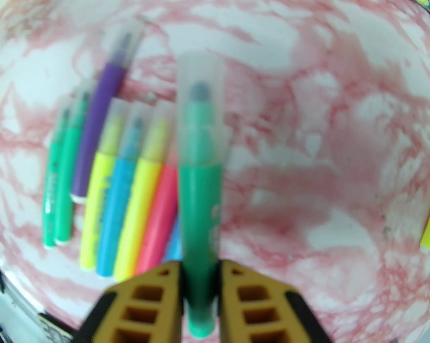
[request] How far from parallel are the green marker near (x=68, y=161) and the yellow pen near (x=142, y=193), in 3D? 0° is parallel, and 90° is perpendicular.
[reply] 2 degrees
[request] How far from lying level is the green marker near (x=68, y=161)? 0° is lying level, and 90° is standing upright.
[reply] 1 degree
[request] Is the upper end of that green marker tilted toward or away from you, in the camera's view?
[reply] toward
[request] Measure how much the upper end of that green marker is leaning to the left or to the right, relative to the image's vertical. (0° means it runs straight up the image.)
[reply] right by 9 degrees
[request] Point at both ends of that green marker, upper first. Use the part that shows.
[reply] (x=88, y=79) and (x=61, y=245)
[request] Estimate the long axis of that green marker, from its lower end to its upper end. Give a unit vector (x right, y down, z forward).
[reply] (0.29, -0.95, -0.13)
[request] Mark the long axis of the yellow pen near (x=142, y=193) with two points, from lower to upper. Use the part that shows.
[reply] (x=121, y=282) and (x=170, y=102)
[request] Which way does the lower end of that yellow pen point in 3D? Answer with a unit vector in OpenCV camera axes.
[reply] (-0.32, 0.94, 0.09)
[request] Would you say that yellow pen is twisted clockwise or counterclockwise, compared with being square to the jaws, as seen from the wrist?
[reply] CW
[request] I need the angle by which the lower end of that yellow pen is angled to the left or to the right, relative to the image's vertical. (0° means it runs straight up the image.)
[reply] left by 15 degrees
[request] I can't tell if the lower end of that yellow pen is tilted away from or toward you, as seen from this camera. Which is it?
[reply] away
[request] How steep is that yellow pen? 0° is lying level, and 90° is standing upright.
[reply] 3 degrees
